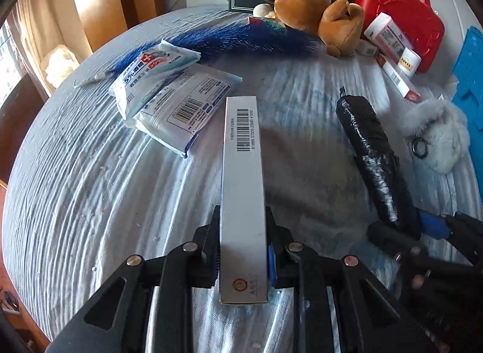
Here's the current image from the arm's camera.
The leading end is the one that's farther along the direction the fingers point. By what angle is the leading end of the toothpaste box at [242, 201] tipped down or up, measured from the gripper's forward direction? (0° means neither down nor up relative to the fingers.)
Up by 45°.
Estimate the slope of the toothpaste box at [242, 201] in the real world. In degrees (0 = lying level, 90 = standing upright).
1°.
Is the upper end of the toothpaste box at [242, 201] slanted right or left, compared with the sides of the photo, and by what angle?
0°.
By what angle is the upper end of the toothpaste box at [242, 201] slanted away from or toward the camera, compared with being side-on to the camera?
Away by 26°.
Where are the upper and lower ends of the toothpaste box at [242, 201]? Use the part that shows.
[241, 96] and [242, 304]
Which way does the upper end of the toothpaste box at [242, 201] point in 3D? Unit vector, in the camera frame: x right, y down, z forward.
(0.00, -0.90, 0.44)
